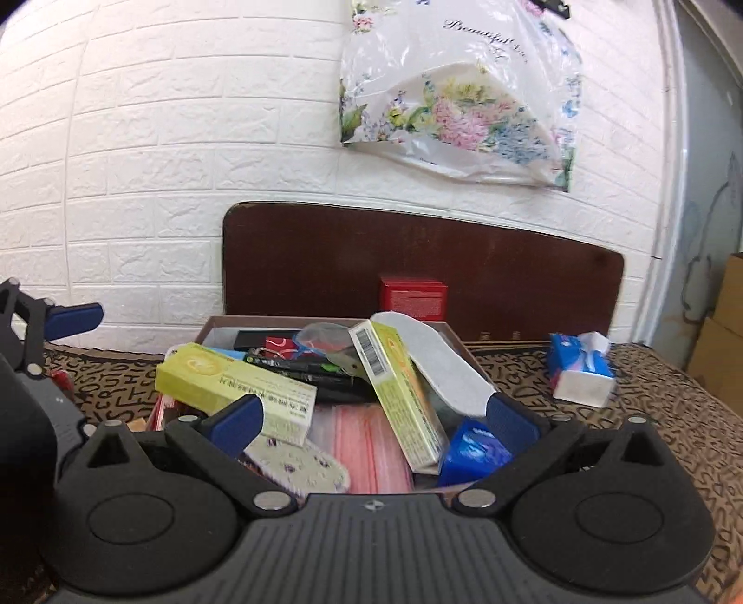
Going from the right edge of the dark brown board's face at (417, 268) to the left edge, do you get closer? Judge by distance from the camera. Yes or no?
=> yes
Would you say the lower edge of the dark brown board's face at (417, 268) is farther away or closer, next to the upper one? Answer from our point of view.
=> farther away
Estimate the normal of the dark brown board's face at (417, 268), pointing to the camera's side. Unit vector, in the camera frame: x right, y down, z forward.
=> x=0.21, y=0.33, z=-0.92
